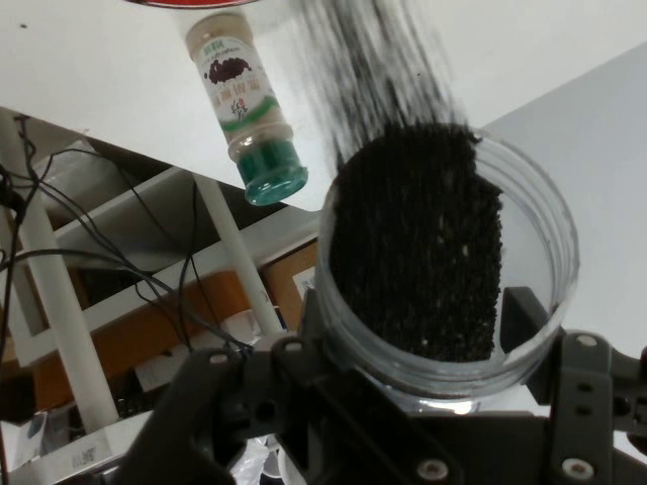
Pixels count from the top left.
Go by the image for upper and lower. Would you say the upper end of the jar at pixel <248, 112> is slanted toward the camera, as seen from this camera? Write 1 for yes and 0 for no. 0
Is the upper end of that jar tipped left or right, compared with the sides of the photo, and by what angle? 20° left
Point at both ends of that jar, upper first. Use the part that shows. <213, 15> and <279, 201>
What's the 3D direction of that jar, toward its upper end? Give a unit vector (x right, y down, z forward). [-0.33, -0.92, 0.18]
